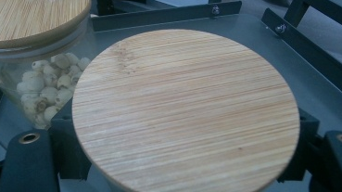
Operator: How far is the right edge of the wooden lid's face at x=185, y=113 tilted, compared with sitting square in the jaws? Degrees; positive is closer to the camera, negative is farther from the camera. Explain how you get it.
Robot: Normal (right, down, forward): [0.03, -0.64, -0.77]
Line between the fingertips: [1.00, 0.00, 0.09]
Result: 2
